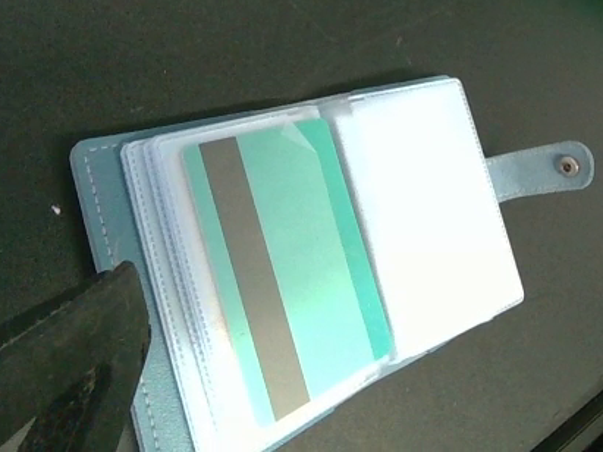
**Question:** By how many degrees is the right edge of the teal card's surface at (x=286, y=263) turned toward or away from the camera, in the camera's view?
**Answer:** 27 degrees away

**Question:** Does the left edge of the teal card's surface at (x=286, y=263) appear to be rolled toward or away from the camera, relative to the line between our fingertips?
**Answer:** toward

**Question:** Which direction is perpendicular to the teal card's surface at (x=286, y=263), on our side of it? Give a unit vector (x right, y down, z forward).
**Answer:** x=0.48, y=-0.07, z=-0.87

